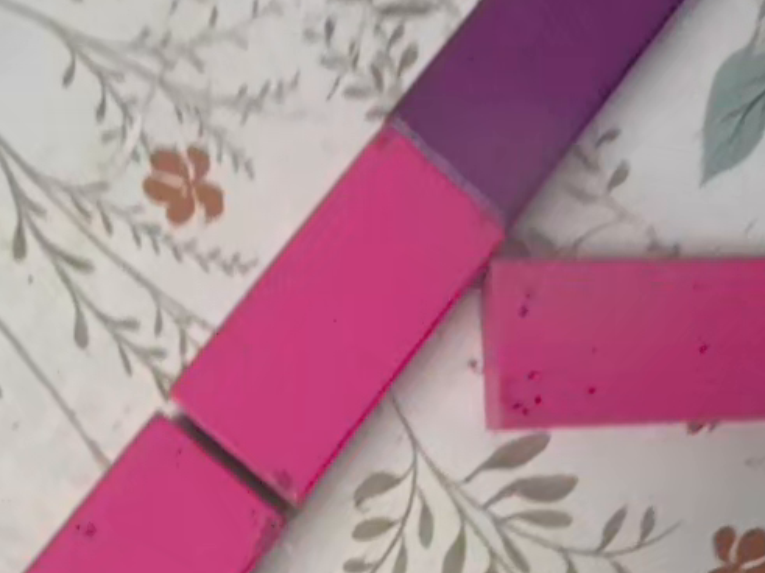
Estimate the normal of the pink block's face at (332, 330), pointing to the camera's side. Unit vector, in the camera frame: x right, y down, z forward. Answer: x=0.04, y=-0.22, z=-0.97
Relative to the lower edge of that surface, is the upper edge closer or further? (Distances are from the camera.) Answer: further
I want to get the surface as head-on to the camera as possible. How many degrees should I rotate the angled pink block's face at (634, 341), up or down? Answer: turn it down by 10 degrees
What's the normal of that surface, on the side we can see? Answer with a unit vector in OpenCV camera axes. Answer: x=0.07, y=-0.21, z=-0.98
